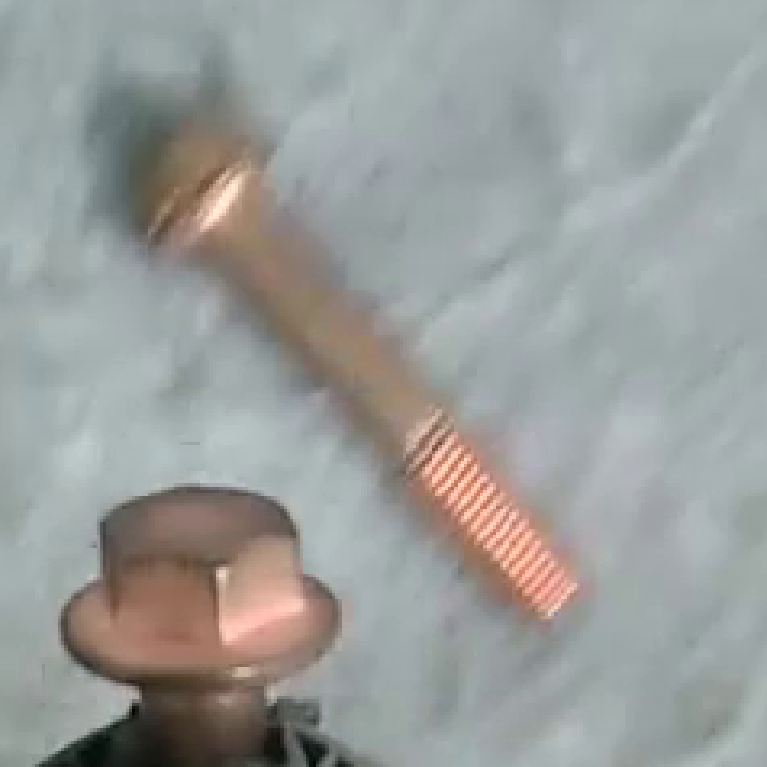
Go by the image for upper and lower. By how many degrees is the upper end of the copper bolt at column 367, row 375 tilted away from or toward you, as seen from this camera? toward me by 2 deg
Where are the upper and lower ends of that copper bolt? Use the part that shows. column 167, row 140 and column 565, row 606
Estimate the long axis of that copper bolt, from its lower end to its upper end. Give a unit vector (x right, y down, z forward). [-0.65, -0.76, -0.04]
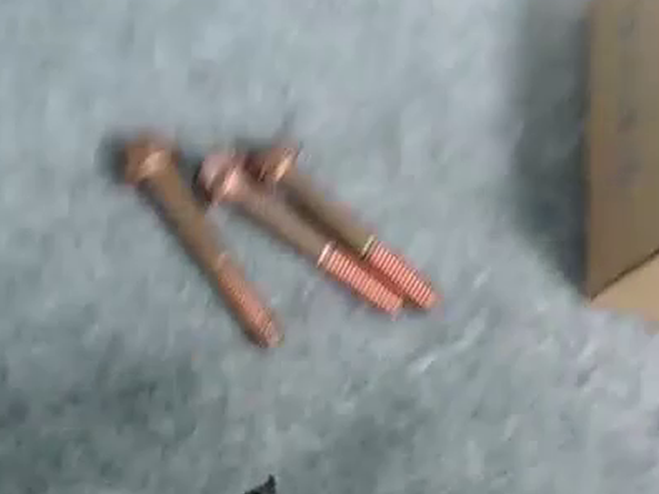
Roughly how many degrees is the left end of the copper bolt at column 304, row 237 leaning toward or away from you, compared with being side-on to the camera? away from me by 2 deg
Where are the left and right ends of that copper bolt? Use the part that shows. column 204, row 161 and column 398, row 310
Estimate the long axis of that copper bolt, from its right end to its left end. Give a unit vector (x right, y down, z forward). [-0.80, -0.60, 0.00]
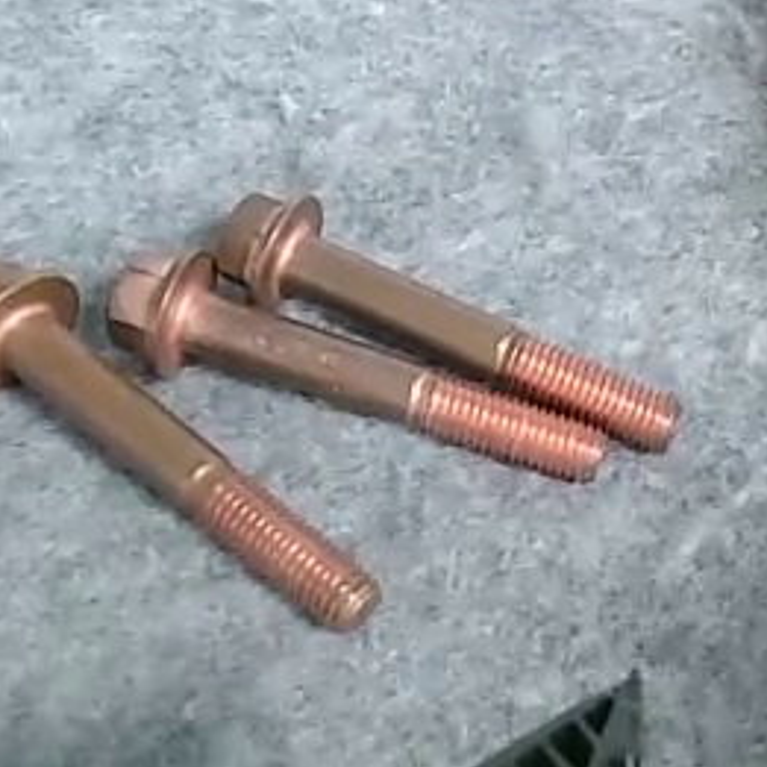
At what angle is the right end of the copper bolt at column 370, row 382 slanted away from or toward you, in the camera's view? toward me by 12 deg
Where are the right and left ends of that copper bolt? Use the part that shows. column 602, row 461 and column 111, row 294
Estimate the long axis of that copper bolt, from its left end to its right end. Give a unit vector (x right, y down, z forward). [0.93, 0.31, -0.19]
